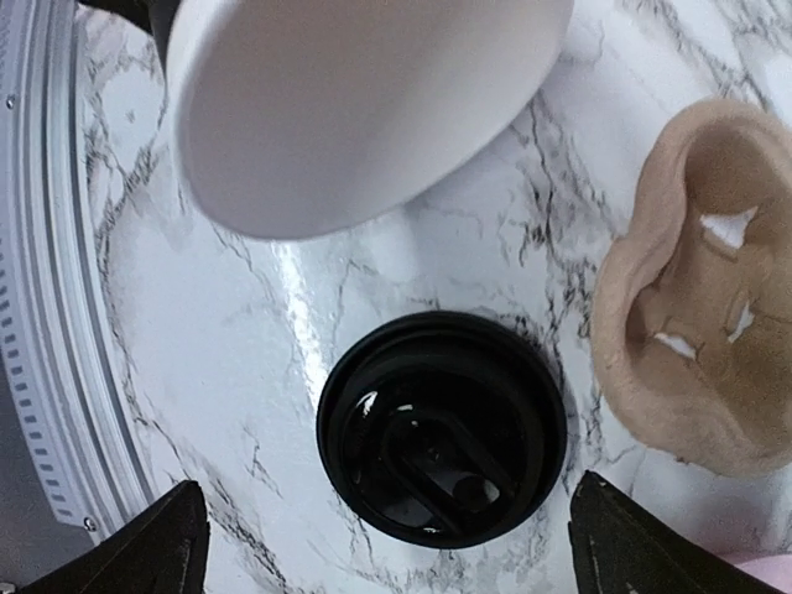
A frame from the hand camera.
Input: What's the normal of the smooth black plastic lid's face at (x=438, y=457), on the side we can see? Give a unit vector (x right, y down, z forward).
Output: (-0.22, 0.15, -0.96)
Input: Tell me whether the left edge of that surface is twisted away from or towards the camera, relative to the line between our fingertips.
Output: away
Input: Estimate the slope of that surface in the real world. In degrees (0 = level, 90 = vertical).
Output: 6 deg
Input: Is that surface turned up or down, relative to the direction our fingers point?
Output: up
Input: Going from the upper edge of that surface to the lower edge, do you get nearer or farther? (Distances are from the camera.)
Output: farther
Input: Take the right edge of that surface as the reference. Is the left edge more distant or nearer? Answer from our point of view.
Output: more distant
